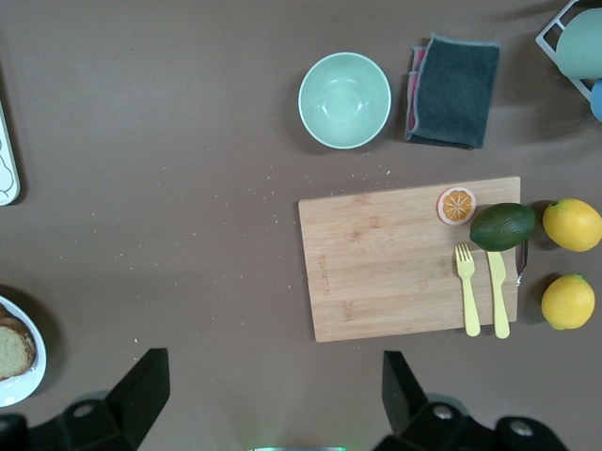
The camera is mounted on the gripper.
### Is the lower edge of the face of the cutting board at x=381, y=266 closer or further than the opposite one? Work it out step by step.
Normal (right, down, forward): x=-0.03, y=0.24, z=-0.97
Result: further

